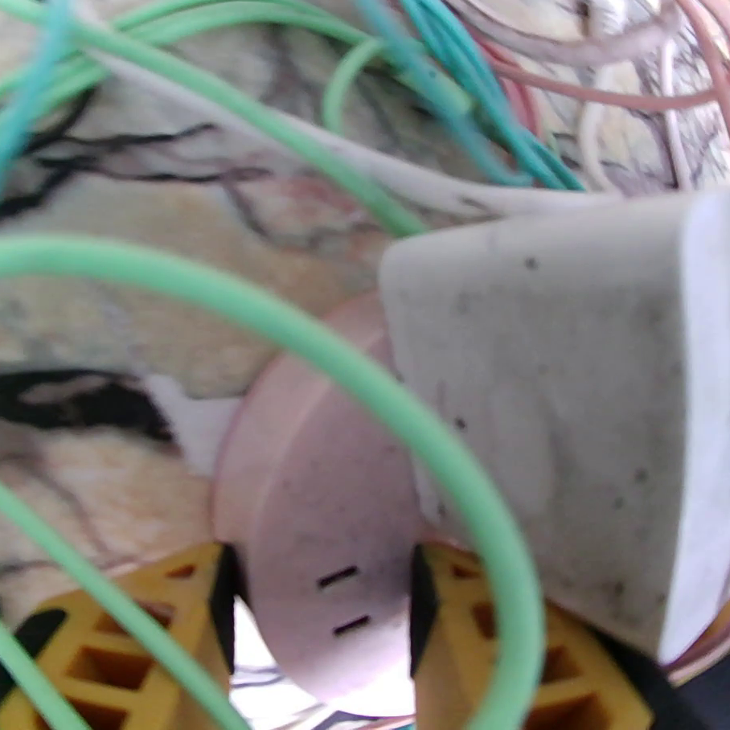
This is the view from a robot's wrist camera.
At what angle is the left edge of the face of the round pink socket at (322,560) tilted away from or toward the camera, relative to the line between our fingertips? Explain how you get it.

Normal (right, down, forward): [0.40, 0.18, -0.90]
Line between the fingertips: [0.99, -0.01, 0.12]
Result: Toward by 17°.

